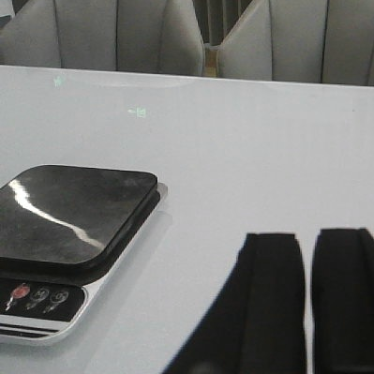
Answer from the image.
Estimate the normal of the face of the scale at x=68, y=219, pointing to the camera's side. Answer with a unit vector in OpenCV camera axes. (-0.08, -0.86, -0.50)
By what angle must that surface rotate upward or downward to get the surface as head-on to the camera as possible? Turn it downward by 58°
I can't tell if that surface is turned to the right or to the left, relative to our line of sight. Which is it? To the left
